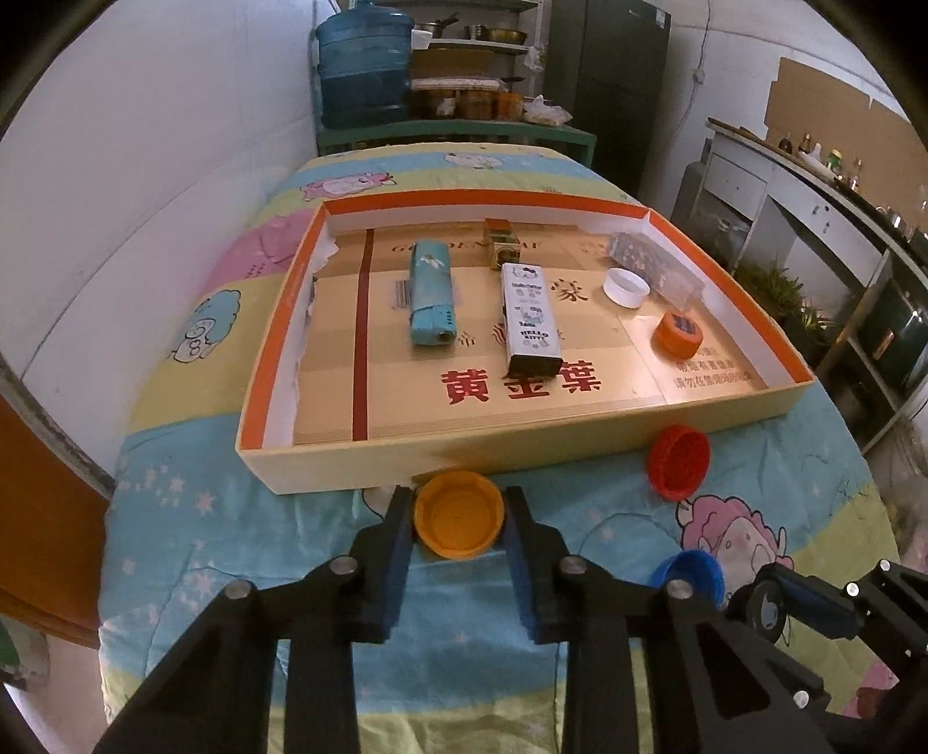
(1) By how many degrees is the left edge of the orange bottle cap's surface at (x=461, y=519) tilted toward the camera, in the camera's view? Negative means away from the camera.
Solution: -3
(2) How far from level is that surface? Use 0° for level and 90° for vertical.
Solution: 8°
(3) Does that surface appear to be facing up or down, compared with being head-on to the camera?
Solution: up
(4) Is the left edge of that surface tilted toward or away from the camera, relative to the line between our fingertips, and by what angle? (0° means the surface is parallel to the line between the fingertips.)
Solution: 4° away from the camera
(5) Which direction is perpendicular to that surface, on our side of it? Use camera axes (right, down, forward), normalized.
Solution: (-0.05, -0.58, -0.81)
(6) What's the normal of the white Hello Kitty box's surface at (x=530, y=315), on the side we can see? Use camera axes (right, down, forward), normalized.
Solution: (0.07, -0.62, -0.78)
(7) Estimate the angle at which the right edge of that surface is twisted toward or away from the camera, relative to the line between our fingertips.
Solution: 2° away from the camera
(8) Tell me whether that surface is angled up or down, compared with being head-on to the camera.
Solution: up
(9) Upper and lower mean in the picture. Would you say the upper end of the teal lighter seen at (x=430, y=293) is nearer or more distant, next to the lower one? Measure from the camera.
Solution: more distant
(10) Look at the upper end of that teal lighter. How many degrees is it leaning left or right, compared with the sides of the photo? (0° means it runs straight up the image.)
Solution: 3° left
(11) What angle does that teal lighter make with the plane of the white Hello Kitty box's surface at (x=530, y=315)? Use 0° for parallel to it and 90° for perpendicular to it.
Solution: 2°
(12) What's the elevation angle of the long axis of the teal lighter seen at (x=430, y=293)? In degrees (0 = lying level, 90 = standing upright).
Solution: 6°
